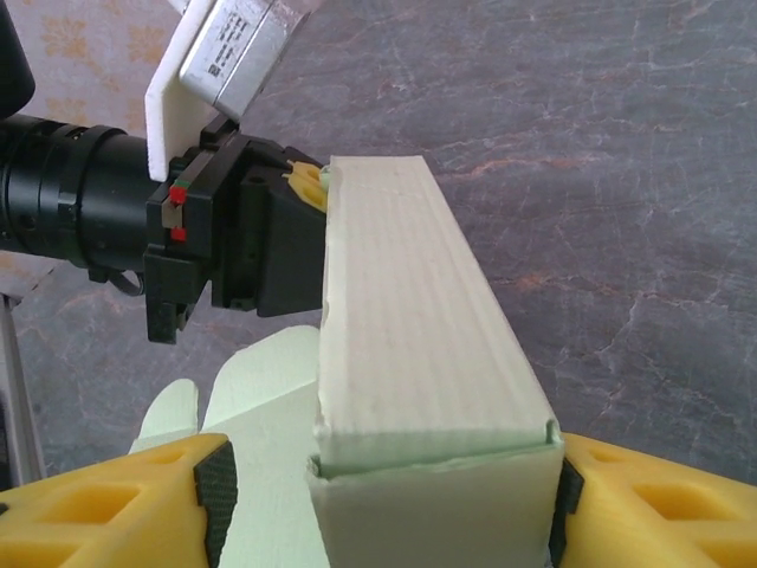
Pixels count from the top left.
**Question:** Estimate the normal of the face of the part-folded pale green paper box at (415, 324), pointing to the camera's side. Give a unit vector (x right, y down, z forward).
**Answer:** [0.03, -0.84, -0.53]

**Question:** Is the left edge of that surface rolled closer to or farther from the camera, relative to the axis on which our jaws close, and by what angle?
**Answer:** closer to the camera by 2°

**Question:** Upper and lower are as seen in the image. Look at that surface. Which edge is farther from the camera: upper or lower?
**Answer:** the upper edge

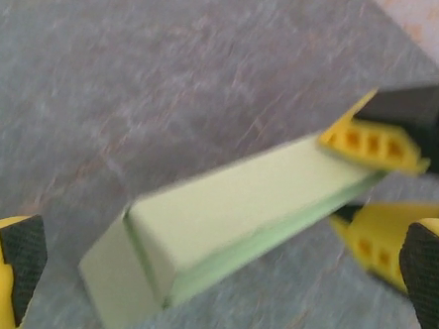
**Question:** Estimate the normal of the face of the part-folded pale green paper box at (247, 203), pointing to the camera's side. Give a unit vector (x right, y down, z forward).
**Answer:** [0.22, -0.75, -0.62]

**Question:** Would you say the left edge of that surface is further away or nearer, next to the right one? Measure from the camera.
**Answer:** nearer

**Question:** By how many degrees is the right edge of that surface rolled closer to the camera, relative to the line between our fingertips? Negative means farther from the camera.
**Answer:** -14

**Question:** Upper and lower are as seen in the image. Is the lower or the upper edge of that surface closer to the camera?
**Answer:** the lower edge

